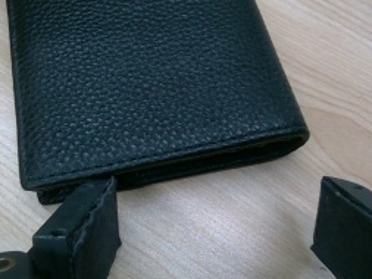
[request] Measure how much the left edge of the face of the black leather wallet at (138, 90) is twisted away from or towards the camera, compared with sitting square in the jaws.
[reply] 2° towards.
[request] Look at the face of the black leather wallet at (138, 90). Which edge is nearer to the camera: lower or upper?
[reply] Lower.
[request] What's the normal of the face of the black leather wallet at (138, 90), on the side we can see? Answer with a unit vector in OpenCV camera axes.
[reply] [0.03, -0.45, -0.89]
